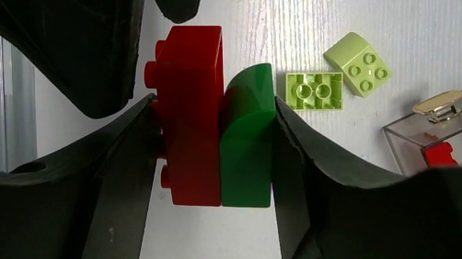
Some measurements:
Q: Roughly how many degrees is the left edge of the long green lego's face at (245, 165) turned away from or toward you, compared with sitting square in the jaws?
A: away by 3 degrees
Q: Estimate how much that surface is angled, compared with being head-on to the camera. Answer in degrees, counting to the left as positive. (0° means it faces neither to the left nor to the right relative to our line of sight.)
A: 1
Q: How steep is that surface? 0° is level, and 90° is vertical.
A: 27 degrees
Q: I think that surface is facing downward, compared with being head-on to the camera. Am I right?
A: yes
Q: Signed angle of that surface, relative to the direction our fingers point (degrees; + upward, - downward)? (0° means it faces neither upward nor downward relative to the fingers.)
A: 23
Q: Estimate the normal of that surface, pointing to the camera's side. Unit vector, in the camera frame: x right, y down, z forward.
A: (-0.05, 0.62, -0.78)
